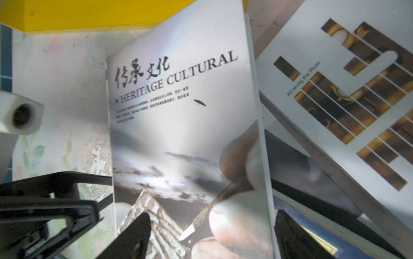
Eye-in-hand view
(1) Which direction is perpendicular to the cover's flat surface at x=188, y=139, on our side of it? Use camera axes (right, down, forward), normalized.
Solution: [-0.45, -0.02, -0.89]
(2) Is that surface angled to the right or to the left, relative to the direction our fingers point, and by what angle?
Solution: 28° left
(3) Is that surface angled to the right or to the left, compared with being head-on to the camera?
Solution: left
